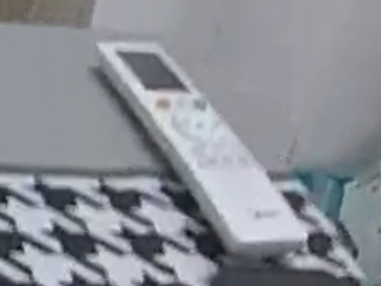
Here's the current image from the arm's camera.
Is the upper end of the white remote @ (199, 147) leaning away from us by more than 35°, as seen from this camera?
yes
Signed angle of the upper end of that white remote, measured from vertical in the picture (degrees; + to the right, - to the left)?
-38
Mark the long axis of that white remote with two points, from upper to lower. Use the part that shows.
(105, 35) and (285, 265)
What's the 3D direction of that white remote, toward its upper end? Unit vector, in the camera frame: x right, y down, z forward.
x=-0.48, y=-0.55, z=0.69
